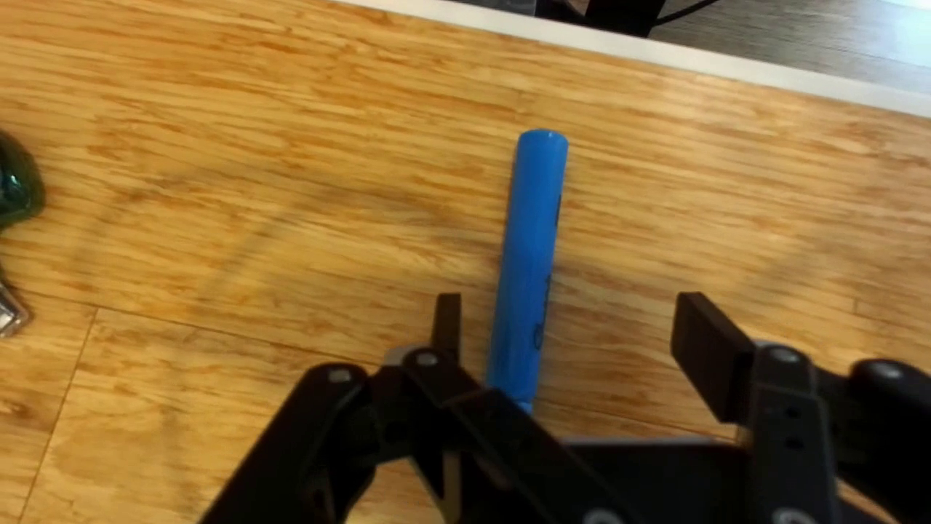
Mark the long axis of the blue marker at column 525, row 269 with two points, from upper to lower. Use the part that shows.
column 544, row 129 and column 506, row 408
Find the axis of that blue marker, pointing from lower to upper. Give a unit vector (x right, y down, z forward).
x=0.15, y=-0.98, z=0.15
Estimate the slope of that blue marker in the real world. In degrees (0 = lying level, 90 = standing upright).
3 degrees
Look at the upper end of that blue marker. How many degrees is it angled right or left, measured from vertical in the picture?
8 degrees right
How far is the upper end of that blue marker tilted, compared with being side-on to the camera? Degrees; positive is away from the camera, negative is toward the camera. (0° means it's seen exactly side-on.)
10
